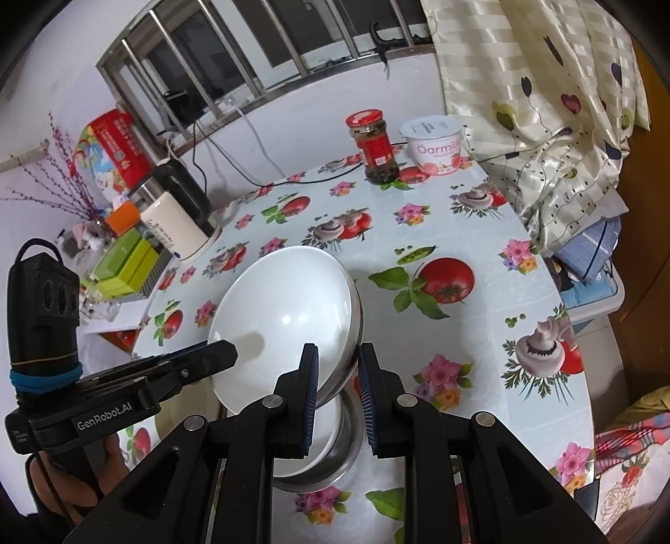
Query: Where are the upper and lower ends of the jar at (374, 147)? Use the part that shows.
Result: (361, 111) and (386, 183)
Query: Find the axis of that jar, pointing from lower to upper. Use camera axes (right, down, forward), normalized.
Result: (-0.36, -0.60, -0.71)
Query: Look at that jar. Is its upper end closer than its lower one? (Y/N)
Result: Y
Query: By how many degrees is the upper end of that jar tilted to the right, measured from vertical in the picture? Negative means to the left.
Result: -19
